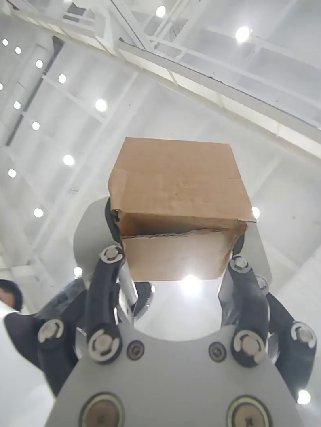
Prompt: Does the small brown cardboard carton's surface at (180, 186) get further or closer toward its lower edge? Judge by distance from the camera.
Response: closer

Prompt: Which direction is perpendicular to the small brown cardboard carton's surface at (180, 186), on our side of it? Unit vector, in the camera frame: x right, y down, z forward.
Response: (0.00, -0.62, -0.78)

